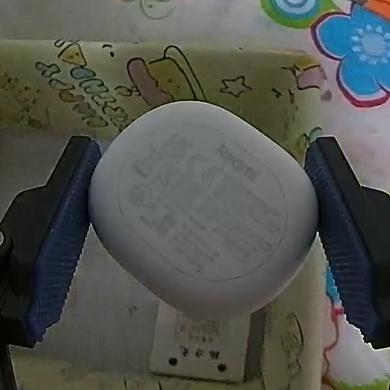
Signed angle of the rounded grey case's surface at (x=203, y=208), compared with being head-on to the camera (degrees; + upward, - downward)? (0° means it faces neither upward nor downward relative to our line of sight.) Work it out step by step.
Normal (right, down, forward): [-0.05, -0.21, -0.98]
Result: 10
